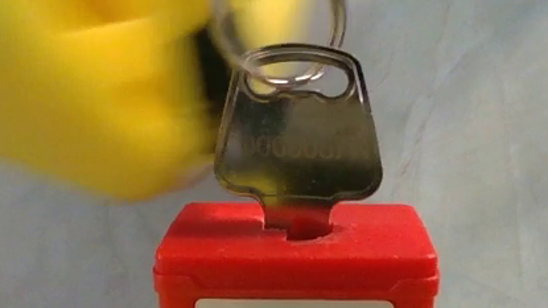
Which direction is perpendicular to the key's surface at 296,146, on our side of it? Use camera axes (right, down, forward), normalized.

x=-0.03, y=0.02, z=-1.00

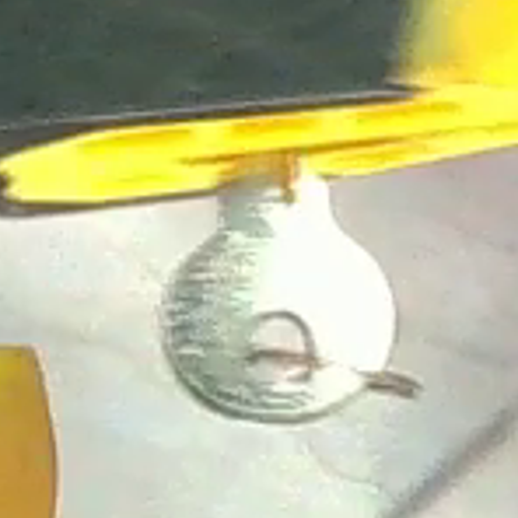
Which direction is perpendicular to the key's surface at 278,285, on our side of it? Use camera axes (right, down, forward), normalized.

x=0.01, y=-0.02, z=-1.00

